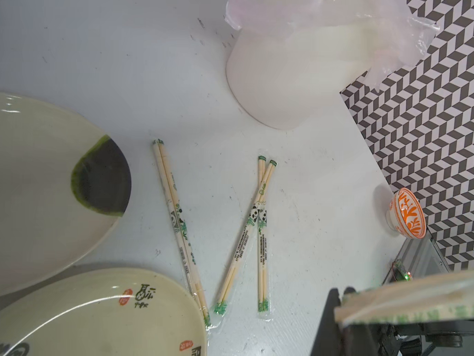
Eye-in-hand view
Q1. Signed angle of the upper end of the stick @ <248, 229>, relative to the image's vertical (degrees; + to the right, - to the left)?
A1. 20

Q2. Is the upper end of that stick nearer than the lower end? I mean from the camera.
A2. No.

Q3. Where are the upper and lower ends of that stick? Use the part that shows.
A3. <272, 160> and <217, 313>

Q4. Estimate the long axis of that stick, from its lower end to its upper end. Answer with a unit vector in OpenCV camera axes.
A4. [0.36, -0.78, 0.51]

